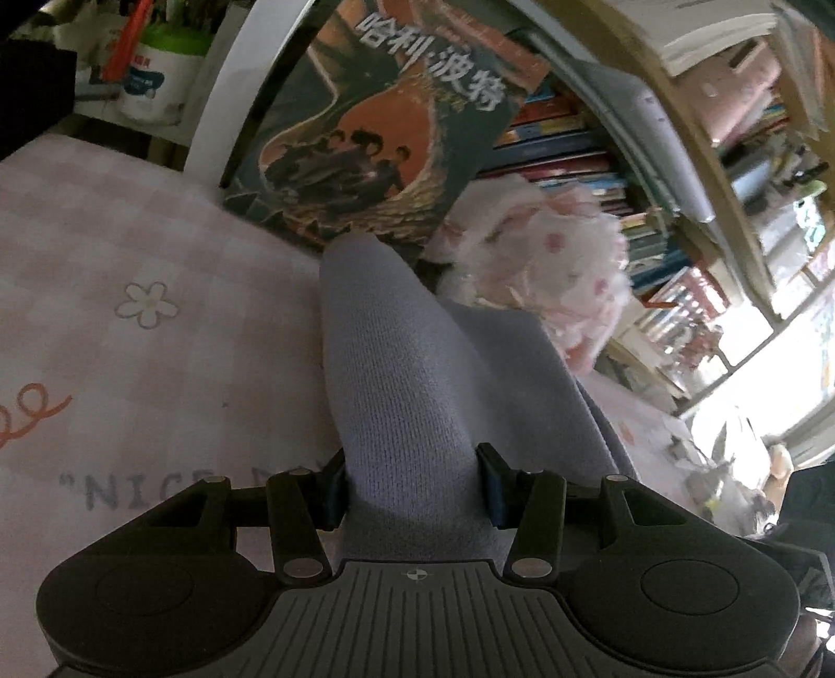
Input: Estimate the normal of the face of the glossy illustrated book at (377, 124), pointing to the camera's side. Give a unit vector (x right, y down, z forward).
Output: [0.05, 0.44, -0.90]
